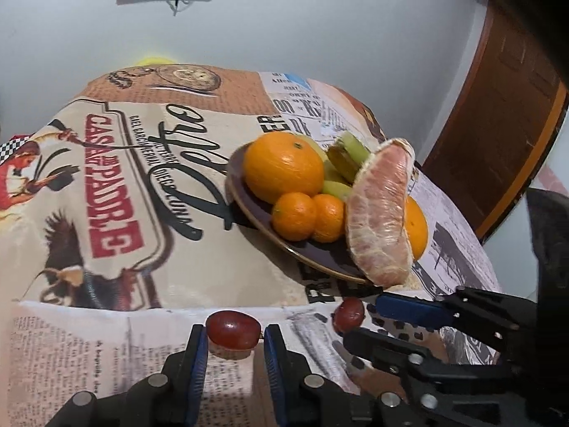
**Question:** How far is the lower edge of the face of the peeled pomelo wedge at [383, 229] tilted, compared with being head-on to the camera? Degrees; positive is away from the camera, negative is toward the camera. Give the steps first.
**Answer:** Normal (right, down, forward): x=-0.22, y=-0.14, z=-0.97
Result: -5

